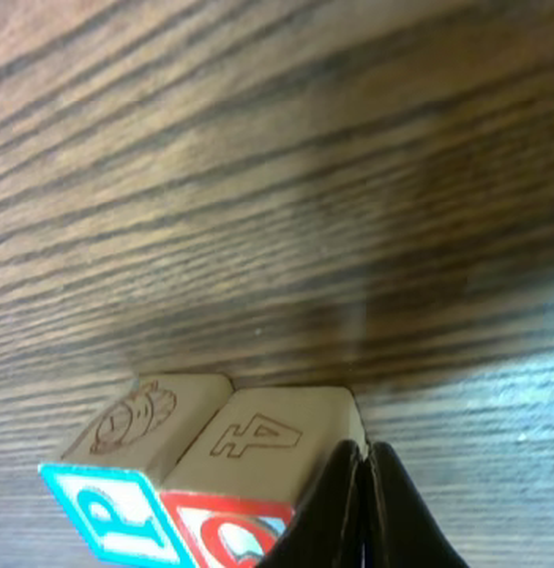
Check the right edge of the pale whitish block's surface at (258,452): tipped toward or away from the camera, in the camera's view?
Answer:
Toward.
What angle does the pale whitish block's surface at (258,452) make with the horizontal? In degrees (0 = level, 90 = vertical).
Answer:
89°.
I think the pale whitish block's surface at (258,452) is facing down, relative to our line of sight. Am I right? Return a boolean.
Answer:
False
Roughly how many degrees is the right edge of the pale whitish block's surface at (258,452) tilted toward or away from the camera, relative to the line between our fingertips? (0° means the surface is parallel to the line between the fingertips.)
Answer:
Toward by 13°.
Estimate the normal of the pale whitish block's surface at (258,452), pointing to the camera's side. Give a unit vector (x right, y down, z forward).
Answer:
(-0.28, -0.89, -0.36)
